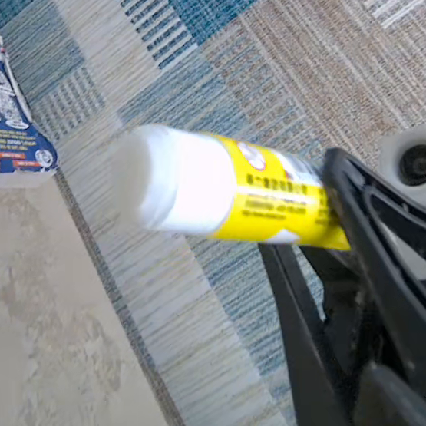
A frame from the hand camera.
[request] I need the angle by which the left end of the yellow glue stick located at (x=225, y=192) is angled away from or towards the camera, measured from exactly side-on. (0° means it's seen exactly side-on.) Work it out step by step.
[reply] Ends: left (x=111, y=164); right (x=351, y=222)
Axis, right to left (right, down, forward): (-0.70, -0.12, -0.71)
Result: Towards the camera by 49°
